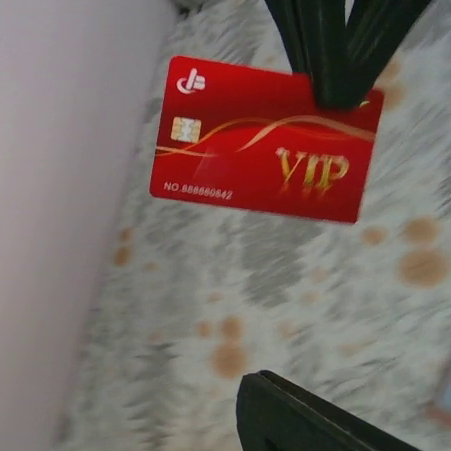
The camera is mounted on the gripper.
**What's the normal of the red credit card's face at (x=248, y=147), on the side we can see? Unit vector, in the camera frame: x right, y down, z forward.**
[0.40, 0.10, -0.91]

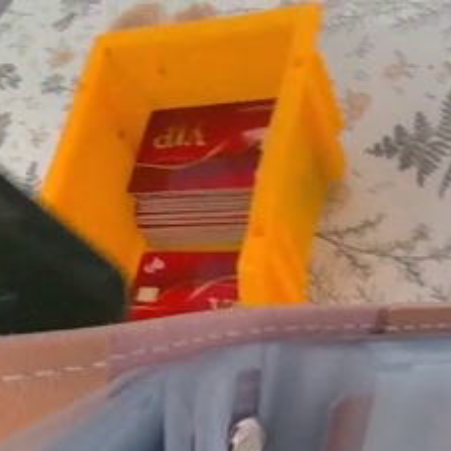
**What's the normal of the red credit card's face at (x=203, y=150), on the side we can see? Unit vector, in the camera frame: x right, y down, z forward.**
[-0.35, -0.53, -0.78]

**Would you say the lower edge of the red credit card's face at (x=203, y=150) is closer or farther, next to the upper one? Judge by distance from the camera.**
Closer

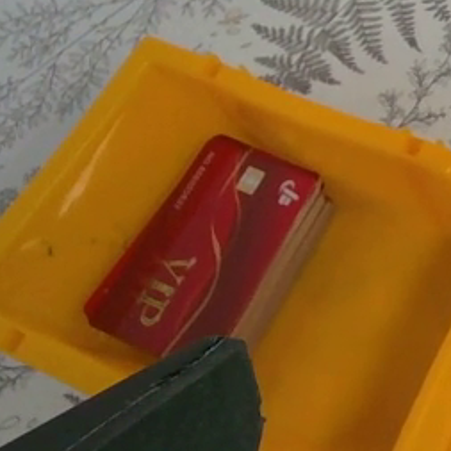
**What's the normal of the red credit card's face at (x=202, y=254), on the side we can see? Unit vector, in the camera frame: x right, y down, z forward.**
[-0.37, -0.32, -0.87]

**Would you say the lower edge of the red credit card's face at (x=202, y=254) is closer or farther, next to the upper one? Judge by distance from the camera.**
Closer

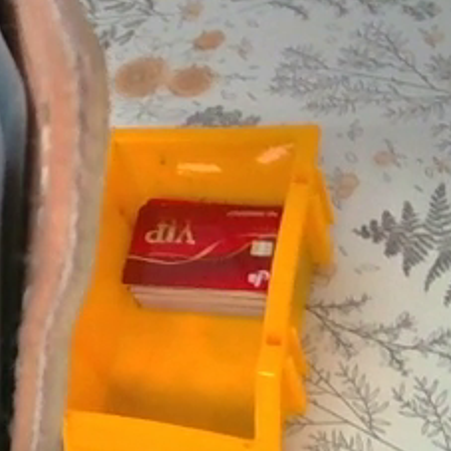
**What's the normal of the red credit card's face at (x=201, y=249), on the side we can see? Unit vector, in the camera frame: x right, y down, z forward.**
[-0.21, -0.52, -0.83]

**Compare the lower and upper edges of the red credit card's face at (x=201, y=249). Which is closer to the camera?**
The lower edge

